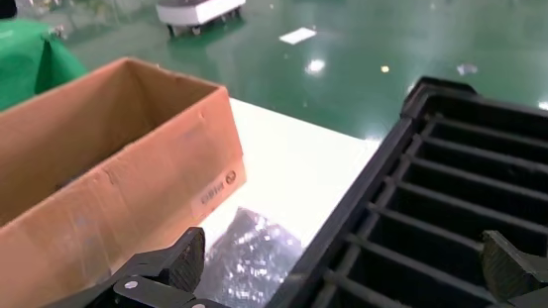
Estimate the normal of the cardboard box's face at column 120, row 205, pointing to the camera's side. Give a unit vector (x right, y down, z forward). [0.76, 0.29, -0.58]
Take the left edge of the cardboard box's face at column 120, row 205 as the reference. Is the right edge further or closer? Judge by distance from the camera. Further
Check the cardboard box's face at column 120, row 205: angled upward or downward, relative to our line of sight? Down
